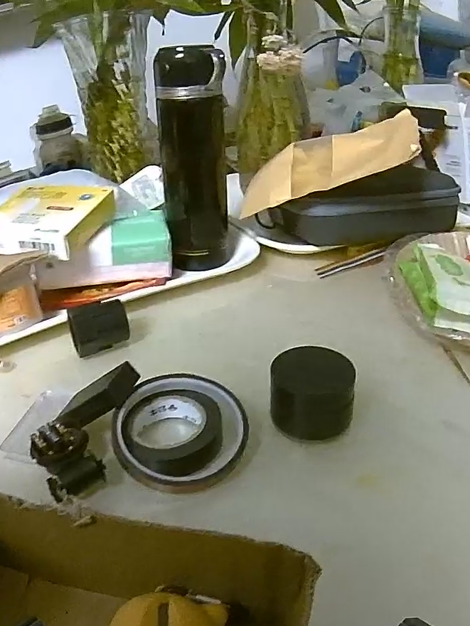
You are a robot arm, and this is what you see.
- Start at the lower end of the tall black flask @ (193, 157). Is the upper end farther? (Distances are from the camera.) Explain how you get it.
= Ends: upper (180, 45); lower (207, 272)
Axis, lower to upper (right, down, forward): [-0.07, -0.85, -0.53]
Result: No.
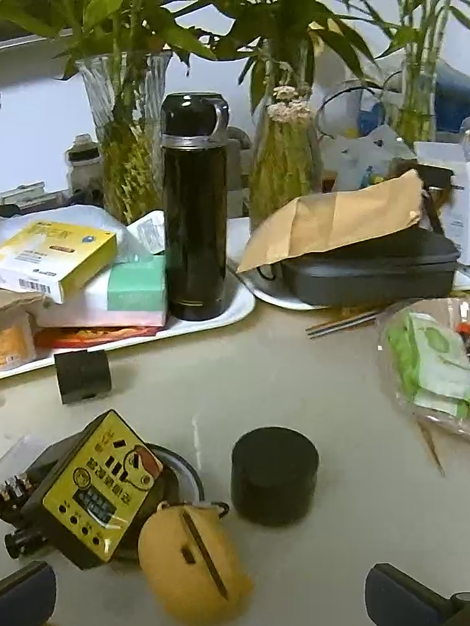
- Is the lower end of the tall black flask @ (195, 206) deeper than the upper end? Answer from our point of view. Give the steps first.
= Ends: lower (197, 321); upper (194, 92)
Axis, upper to lower (right, down, forward): [-0.03, 0.87, 0.49]
Result: Yes.
